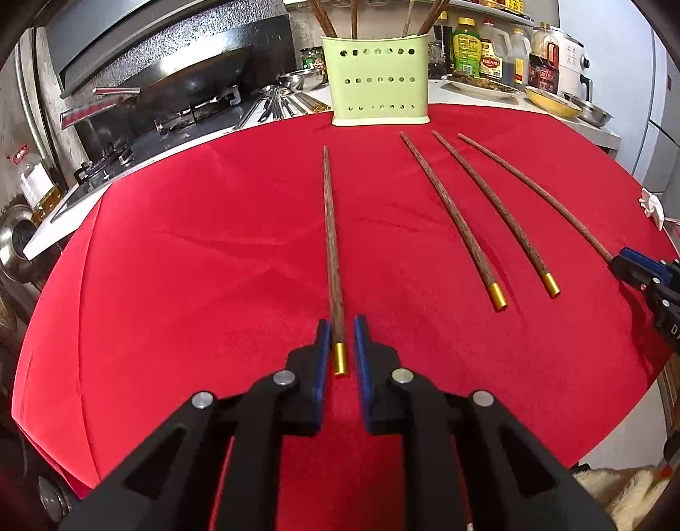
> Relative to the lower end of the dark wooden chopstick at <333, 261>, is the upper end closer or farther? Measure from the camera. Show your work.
Ends: upper <325, 146>; lower <341, 376>
Axis, lower to upper (right, down, forward): x=-0.07, y=-0.74, z=0.67
Result: farther
